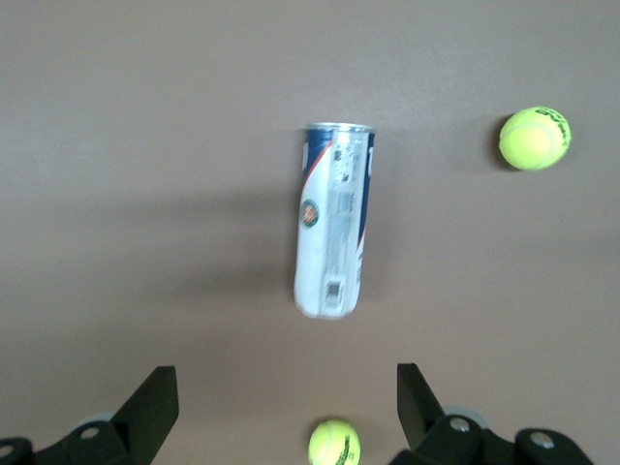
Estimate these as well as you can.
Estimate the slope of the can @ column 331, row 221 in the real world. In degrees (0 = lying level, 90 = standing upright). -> 1 degree.
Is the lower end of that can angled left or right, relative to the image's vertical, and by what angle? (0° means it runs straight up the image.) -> Left by 4 degrees.
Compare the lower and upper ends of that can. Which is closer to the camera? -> Upper.
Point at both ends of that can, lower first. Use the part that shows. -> column 325, row 318 and column 338, row 123
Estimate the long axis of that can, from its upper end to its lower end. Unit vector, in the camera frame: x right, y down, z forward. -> (-0.05, 0.98, 0.20)
